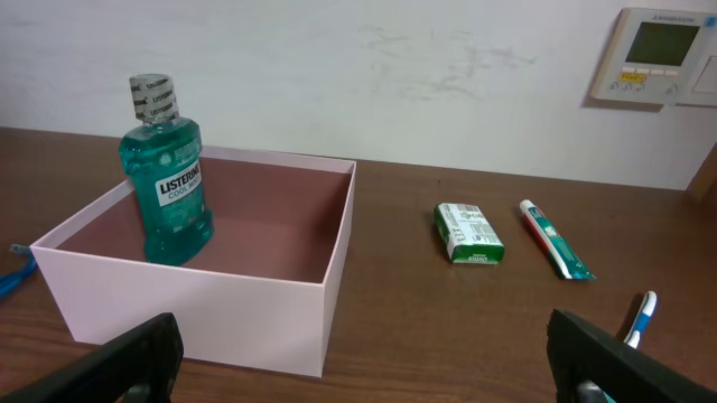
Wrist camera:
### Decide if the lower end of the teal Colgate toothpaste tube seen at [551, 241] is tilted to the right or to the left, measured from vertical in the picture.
Right.

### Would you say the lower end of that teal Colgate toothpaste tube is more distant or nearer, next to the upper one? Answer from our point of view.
Nearer.

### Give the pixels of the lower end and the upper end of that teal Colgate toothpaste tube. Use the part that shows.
[582, 284] and [522, 201]

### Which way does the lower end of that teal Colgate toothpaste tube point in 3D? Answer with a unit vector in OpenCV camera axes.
x=0.03, y=0.56, z=-0.83

